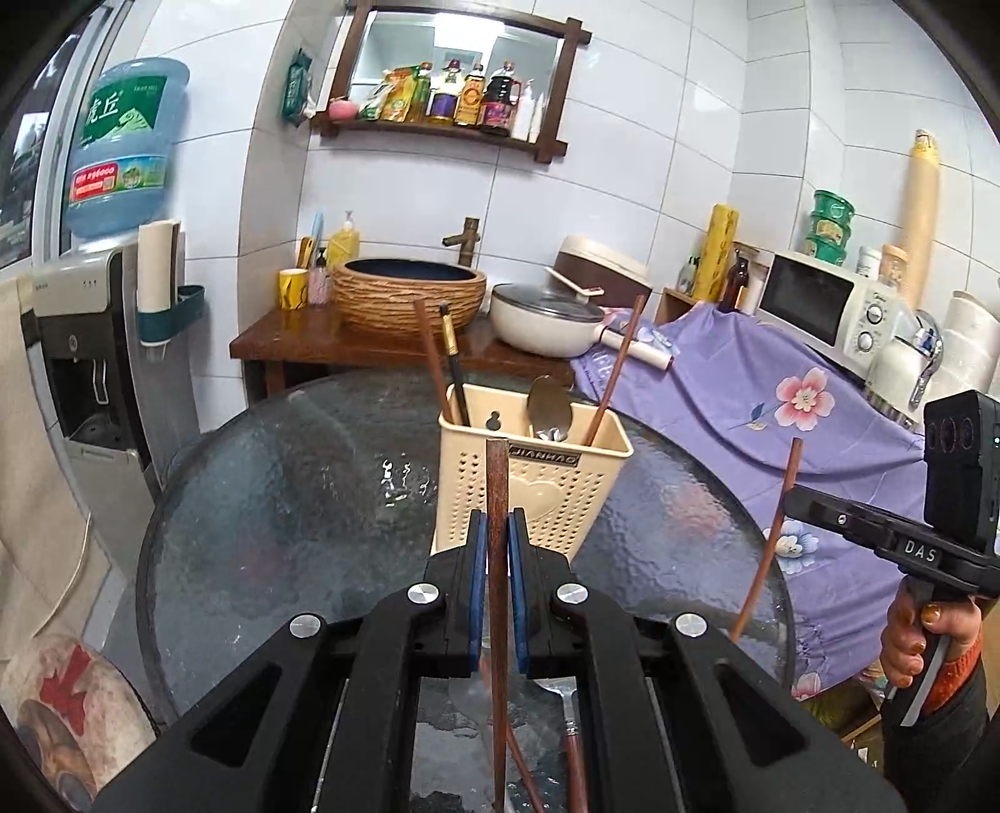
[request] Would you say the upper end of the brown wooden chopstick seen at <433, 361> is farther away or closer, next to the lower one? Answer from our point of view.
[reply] closer
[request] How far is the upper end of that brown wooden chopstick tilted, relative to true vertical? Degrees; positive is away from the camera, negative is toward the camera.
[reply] 2
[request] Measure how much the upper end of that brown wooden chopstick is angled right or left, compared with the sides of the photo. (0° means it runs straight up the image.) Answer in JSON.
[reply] {"direction": "left", "degrees": 14}
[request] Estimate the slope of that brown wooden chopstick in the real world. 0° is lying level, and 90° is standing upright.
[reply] 70°
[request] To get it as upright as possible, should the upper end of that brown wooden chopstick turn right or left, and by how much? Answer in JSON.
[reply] {"turn": "right", "degrees": 20}
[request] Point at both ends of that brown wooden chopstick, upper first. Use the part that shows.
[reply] <418, 297> and <450, 424>
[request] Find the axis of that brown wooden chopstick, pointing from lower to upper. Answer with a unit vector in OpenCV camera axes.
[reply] x=-0.16, y=-0.87, z=-0.46
